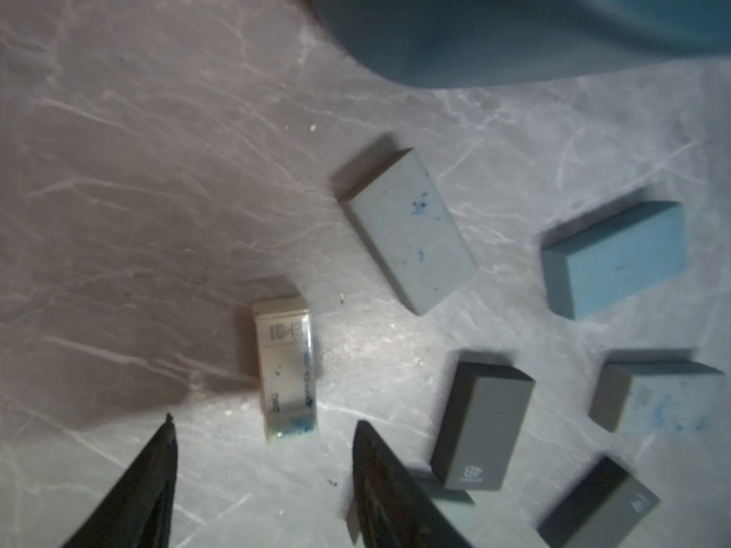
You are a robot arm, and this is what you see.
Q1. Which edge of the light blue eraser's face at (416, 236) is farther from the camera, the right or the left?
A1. right

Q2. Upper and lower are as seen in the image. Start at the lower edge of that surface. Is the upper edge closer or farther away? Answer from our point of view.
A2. closer

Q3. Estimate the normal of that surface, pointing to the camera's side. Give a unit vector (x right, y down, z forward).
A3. (0.37, 0.27, -0.89)

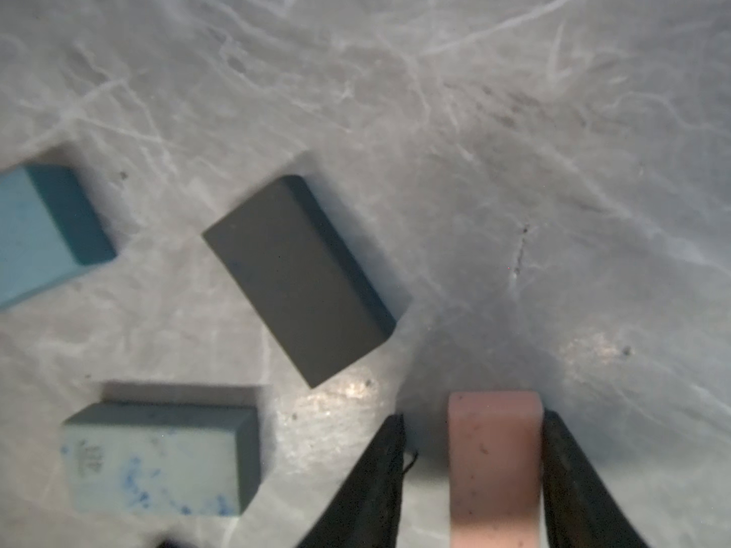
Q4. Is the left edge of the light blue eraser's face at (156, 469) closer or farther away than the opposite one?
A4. farther away

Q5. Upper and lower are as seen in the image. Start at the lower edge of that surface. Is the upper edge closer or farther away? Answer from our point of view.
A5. closer

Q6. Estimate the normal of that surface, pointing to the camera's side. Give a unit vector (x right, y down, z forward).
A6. (-0.28, 0.25, -0.93)

